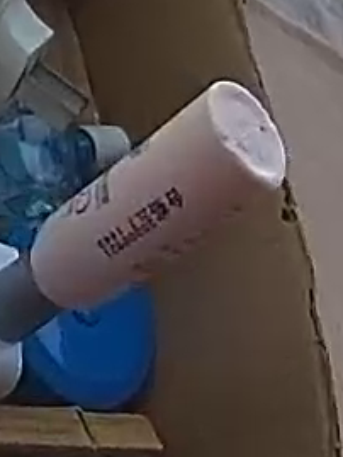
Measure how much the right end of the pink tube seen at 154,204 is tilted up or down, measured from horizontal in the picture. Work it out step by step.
Ends: right 268,114; left 36,290
Result: up by 37°
